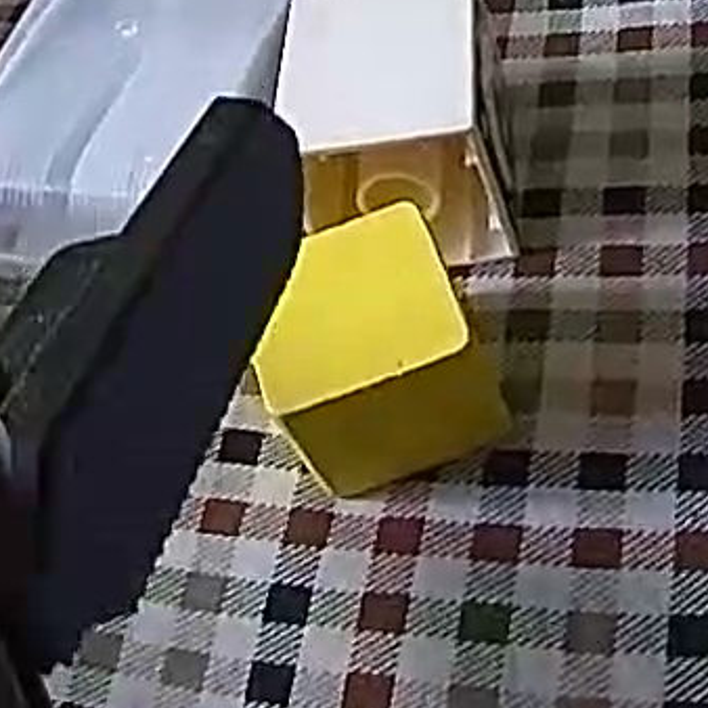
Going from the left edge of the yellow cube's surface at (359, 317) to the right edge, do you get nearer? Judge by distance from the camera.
Yes
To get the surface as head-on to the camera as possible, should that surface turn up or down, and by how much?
Turn it down by 34 degrees
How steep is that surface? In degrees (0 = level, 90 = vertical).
1 degree
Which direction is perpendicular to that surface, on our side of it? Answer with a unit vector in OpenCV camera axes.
(-0.29, -0.52, -0.81)
